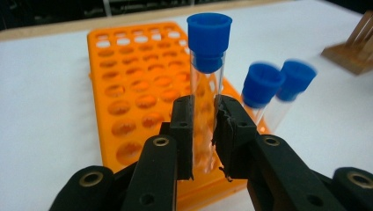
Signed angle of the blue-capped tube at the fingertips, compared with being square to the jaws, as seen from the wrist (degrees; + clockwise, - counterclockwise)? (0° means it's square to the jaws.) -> 0
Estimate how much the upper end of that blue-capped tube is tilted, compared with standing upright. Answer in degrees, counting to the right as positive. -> -6
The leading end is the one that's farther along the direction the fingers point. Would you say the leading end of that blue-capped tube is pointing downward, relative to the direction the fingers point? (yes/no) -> Yes
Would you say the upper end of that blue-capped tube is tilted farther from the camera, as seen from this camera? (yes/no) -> No
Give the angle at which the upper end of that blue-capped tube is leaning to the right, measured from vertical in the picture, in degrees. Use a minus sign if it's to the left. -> 3
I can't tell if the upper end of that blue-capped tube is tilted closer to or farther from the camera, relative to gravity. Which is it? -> Farther
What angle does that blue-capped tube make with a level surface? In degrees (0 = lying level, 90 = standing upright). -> 77°
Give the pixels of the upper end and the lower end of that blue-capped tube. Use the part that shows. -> [210, 13] and [201, 172]
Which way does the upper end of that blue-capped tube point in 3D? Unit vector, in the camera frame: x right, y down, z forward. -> [-0.01, -0.83, -0.56]
